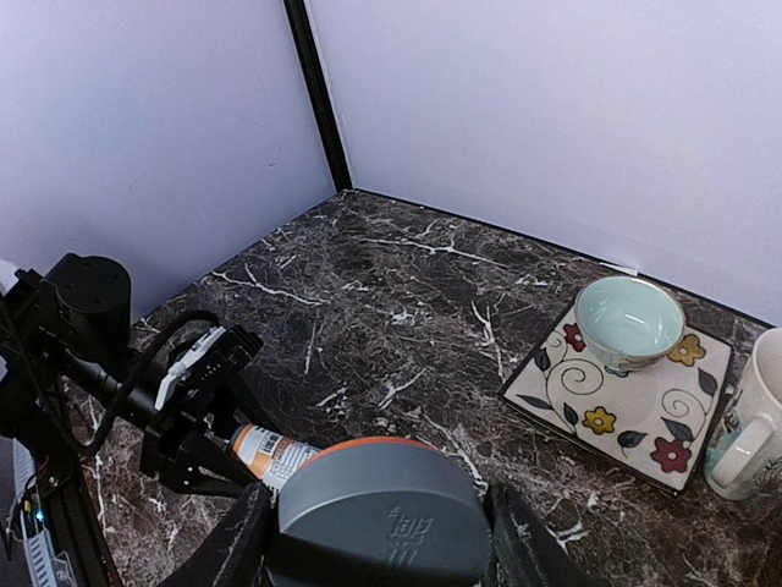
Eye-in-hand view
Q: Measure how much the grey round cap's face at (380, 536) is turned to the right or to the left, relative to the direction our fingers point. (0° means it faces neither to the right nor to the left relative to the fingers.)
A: right by 6°
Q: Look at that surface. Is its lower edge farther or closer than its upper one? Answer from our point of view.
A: farther
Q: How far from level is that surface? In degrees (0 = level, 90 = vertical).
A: 63°
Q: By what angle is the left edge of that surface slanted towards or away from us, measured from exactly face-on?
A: towards by 7°
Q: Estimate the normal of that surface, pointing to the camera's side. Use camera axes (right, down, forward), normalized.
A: x=0.12, y=0.16, z=-0.98
